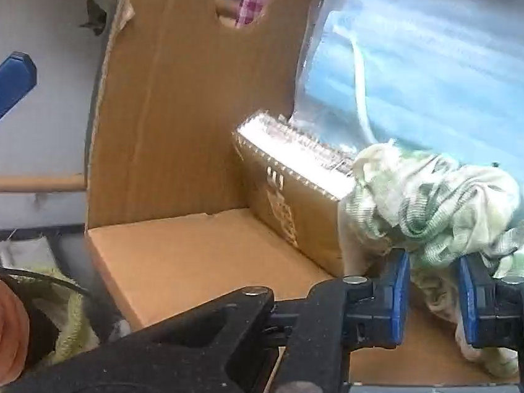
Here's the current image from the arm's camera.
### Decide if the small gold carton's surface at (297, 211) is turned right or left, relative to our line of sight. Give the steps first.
Normal (right, down, forward): x=-0.79, y=0.45, z=-0.41
Result: left

